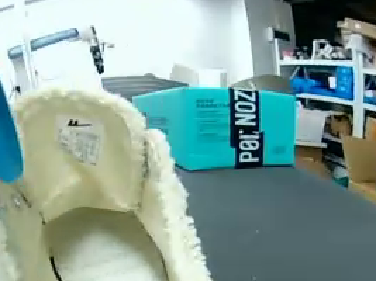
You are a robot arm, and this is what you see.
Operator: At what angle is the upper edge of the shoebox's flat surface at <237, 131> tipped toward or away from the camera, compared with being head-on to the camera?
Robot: toward by 7°
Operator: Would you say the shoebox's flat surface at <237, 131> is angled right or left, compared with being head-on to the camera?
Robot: right
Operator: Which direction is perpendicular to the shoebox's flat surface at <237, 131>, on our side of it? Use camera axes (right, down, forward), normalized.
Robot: [0.38, 0.11, -0.92]
